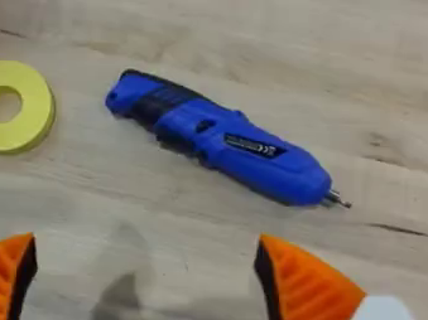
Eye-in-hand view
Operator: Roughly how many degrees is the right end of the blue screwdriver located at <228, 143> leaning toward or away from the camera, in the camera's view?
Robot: toward the camera by 6°
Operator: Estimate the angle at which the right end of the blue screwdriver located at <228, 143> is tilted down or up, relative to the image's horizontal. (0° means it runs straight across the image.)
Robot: down by 28°
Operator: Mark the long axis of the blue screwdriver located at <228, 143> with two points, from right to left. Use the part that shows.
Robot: <349, 208> and <114, 81>
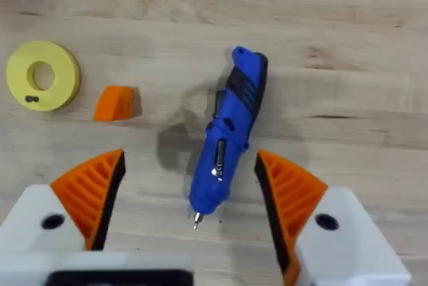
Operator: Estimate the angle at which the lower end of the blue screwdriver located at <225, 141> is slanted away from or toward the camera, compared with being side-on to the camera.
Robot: away from the camera by 3°
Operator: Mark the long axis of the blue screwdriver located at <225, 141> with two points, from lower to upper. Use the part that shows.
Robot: <194, 229> and <258, 51>
